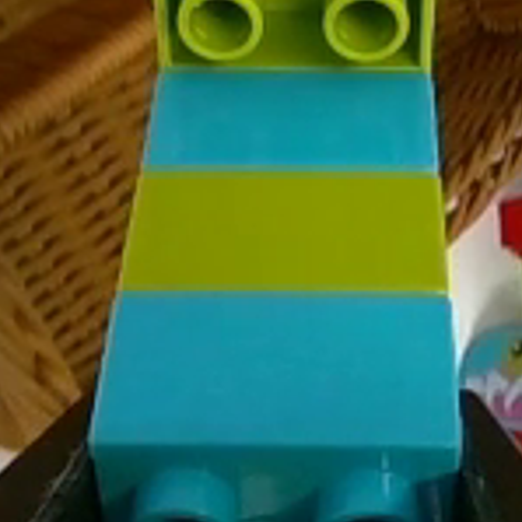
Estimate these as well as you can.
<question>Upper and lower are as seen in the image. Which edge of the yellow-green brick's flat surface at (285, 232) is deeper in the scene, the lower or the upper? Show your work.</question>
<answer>Normal (right, down, forward): (-0.05, -0.72, -0.69)
Result: The upper edge.</answer>
